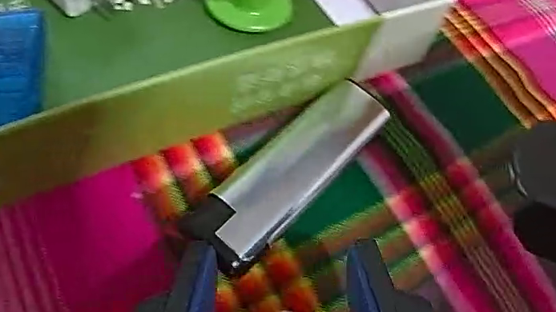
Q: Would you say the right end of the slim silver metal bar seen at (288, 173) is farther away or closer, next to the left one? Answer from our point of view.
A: farther away
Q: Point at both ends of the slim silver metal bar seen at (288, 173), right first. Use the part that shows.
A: (369, 91) and (205, 254)
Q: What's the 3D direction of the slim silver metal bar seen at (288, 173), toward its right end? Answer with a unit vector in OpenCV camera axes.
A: (0.62, -0.60, 0.50)
